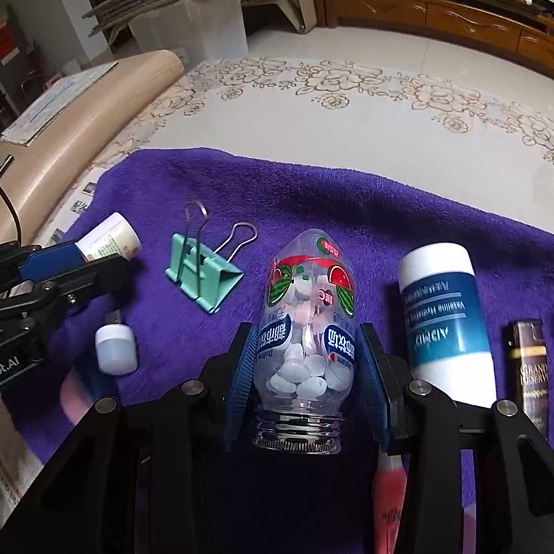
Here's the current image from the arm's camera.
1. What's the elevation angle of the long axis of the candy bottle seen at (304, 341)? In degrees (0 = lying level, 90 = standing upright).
5 deg.
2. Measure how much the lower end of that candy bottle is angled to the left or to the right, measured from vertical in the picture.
5 deg left.
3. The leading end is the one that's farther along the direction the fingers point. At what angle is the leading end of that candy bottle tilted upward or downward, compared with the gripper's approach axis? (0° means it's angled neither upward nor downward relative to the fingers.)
49 deg up.
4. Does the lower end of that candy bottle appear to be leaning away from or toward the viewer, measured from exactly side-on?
Toward.
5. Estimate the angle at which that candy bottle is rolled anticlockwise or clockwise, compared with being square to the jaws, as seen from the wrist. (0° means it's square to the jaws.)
6 deg clockwise.
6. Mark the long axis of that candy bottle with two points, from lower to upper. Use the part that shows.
(295, 452) and (314, 228)
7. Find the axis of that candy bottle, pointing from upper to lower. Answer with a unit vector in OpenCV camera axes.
x=-0.12, y=0.92, z=-0.36
